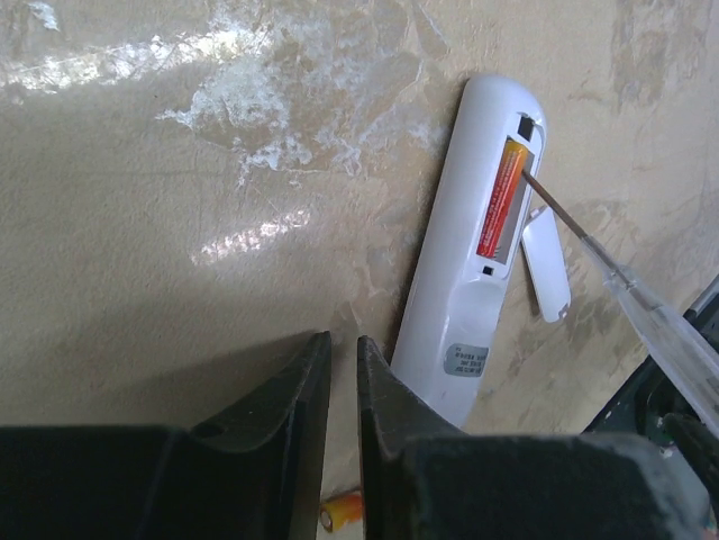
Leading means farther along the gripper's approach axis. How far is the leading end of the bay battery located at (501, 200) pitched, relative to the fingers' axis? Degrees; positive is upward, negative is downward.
44
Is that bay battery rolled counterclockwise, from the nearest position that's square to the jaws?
no
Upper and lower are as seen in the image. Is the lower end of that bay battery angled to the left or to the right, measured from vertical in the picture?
left
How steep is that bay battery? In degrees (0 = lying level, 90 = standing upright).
0°
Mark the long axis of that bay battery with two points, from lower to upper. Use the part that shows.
(484, 256) and (519, 141)
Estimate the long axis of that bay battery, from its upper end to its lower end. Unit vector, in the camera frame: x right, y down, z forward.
x=-0.29, y=0.96, z=0.03
